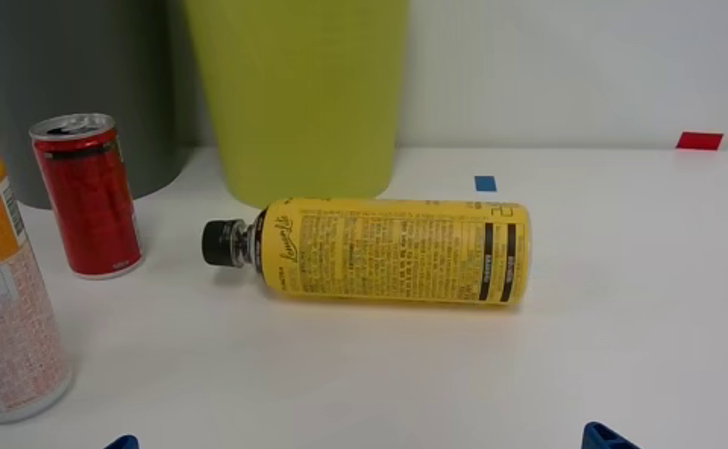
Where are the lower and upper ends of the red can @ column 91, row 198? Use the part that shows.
column 114, row 276 and column 67, row 116

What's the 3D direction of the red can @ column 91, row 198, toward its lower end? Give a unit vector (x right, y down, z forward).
[0.05, 0.90, 0.43]

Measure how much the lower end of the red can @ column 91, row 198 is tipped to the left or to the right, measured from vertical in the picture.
17 deg right

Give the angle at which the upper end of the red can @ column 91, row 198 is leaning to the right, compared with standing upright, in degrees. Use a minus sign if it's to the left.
-2

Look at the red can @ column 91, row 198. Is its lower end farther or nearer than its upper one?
farther

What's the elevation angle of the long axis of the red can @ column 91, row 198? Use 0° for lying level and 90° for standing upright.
88 deg

